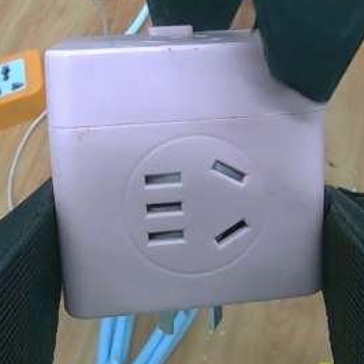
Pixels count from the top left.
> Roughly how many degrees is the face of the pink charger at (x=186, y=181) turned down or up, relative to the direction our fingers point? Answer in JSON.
{"direction": "up", "degrees": 41}
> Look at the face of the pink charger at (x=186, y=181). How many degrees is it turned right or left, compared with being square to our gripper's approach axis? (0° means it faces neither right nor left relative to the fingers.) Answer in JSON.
{"direction": "right", "degrees": 8}
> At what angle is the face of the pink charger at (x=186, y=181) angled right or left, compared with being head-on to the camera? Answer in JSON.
{"direction": "right", "degrees": 4}
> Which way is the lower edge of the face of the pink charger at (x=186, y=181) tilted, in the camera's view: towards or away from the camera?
away
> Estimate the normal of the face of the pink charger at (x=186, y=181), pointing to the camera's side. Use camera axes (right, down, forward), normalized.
(0.06, 0.26, -0.97)
